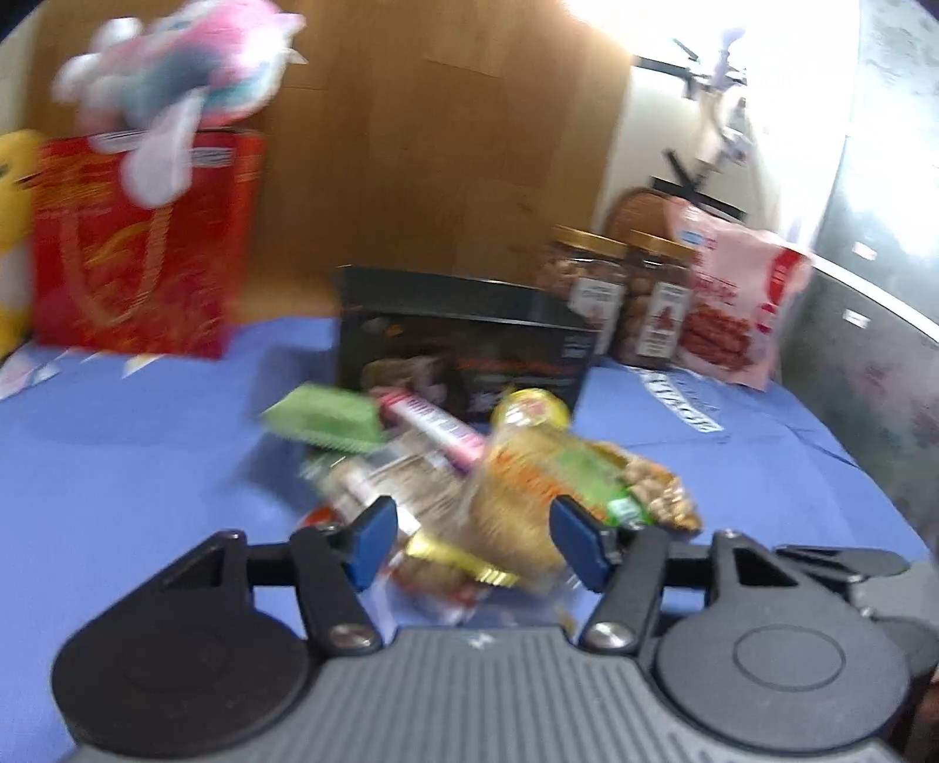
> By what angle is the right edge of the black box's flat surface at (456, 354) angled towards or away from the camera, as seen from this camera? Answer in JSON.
{"direction": "away", "degrees": 17}
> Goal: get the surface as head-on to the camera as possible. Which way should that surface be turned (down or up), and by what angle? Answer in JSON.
{"turn": "up", "degrees": 24}
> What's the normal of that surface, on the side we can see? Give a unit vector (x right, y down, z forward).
[0.29, 0.44, -0.85]
